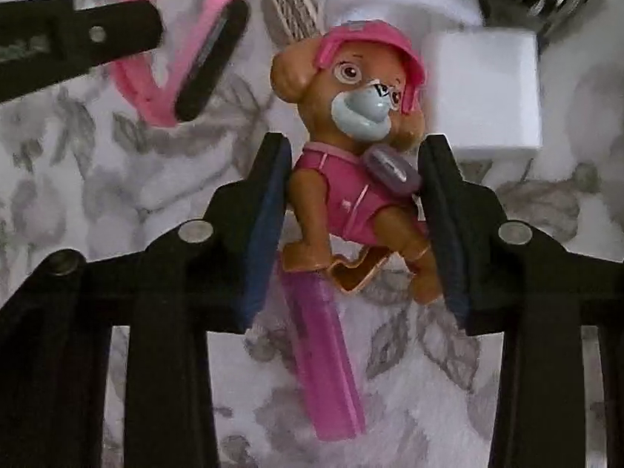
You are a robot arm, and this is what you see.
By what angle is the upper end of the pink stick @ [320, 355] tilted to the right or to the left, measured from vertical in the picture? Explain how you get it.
Ends: upper [302, 267]; lower [341, 440]
Result: 13 degrees left.
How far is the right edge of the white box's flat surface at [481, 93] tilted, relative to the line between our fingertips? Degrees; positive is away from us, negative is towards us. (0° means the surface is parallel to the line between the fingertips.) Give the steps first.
Normal (right, down, forward): [-0.31, -0.02, -0.95]
Line between the fingertips: [1.00, 0.02, -0.07]
Result: -14
